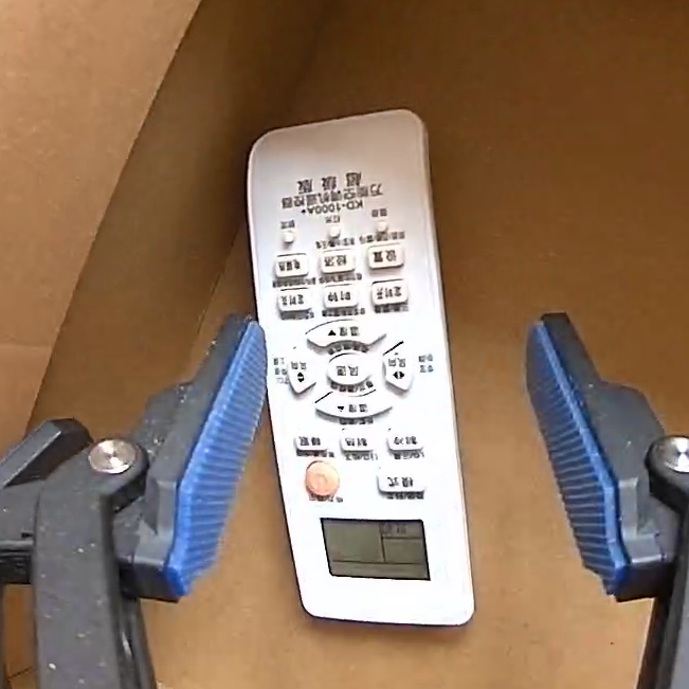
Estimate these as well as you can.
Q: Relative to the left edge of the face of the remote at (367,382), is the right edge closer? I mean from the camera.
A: Yes
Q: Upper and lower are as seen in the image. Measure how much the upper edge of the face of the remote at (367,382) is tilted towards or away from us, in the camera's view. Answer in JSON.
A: {"direction": "towards", "degrees": 12}
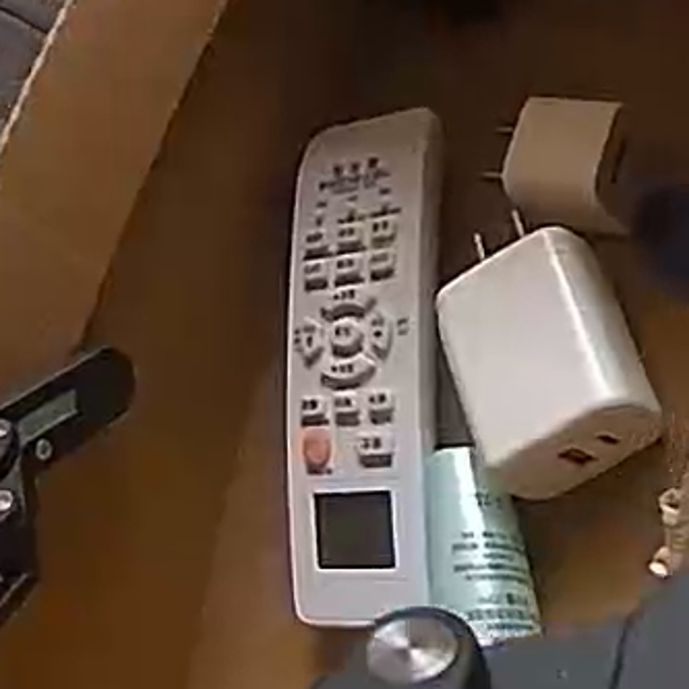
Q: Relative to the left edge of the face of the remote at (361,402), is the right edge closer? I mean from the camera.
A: Yes
